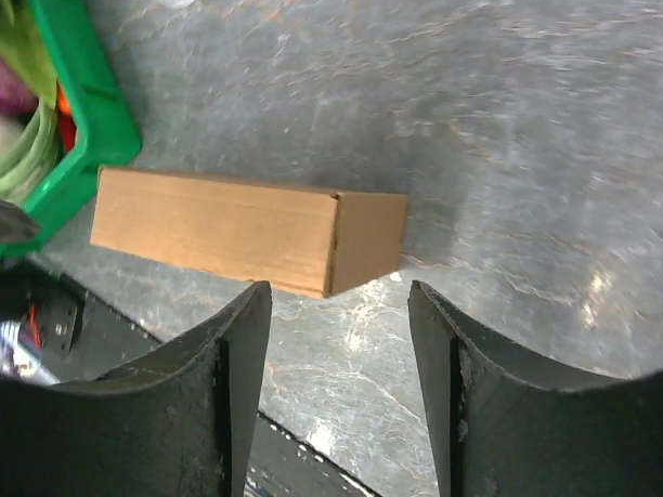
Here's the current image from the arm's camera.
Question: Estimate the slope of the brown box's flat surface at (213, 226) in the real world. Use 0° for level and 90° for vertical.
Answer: 3°

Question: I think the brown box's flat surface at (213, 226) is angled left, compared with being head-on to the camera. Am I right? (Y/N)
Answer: Y

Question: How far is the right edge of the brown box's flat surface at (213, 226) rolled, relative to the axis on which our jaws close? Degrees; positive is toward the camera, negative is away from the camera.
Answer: 27

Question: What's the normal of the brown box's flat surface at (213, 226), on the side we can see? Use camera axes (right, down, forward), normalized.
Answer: (-0.47, 0.03, -0.88)

